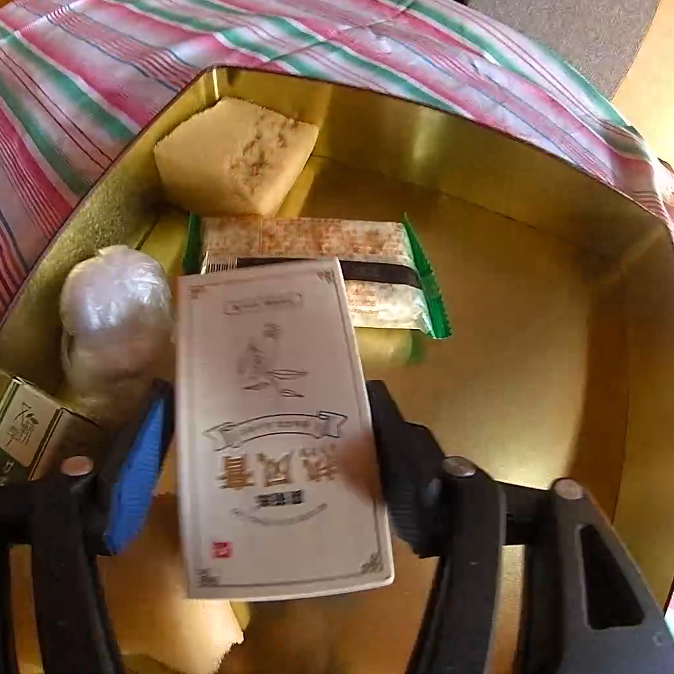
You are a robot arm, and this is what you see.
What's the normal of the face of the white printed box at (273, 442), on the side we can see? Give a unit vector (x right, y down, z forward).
[0.10, -0.42, -0.90]
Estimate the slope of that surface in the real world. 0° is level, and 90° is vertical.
5 deg.
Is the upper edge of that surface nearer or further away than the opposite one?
Further away.
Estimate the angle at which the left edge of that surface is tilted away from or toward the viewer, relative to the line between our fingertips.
3 deg away from the viewer.
